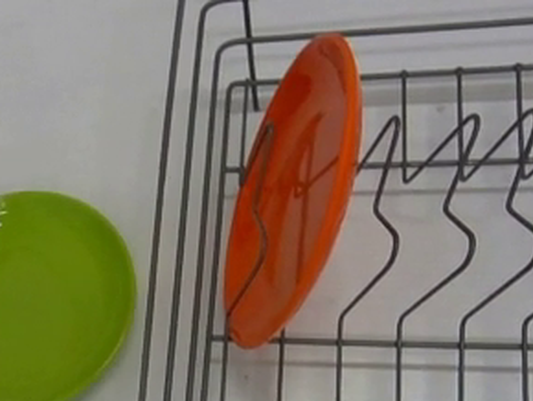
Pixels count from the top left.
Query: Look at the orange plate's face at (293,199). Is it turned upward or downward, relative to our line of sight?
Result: up
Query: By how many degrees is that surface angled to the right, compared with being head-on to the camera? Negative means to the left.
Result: -69
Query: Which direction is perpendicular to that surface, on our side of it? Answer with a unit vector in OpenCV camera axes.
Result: x=-0.92, y=-0.23, z=-0.32
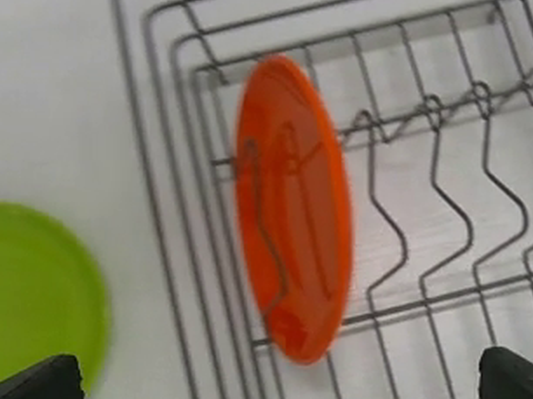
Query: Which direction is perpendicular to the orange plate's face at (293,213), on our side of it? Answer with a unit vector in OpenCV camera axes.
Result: x=-0.94, y=0.09, z=-0.34
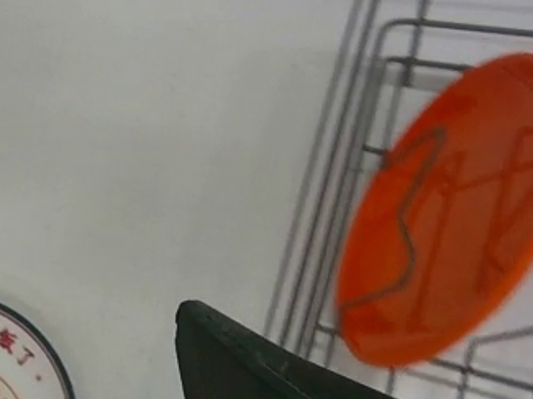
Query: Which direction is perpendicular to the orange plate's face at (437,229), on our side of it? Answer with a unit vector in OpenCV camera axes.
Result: x=-0.86, y=-0.41, z=-0.30
